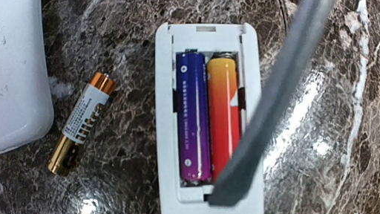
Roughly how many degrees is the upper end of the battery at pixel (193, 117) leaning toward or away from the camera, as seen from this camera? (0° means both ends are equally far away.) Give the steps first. Ends: upper (190, 51); lower (195, 183)
Axis, lower to upper (right, down, forward): (-0.04, -0.99, 0.11)
Result: 4° away
